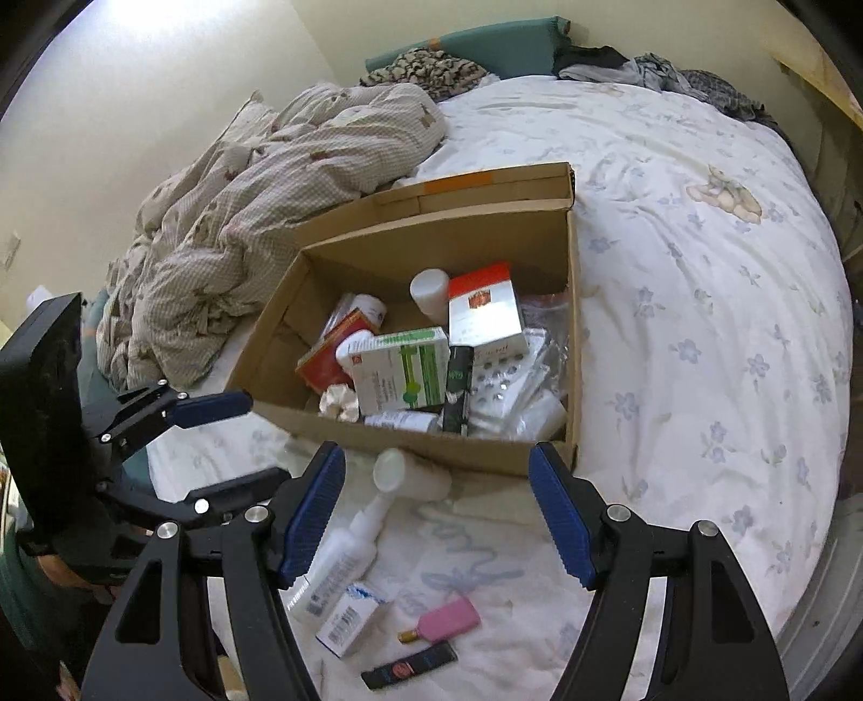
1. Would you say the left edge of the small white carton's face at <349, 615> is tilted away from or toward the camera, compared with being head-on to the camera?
Away from the camera.
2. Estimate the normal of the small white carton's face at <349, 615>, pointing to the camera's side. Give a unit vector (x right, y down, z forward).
x=-0.30, y=-0.57, z=-0.76
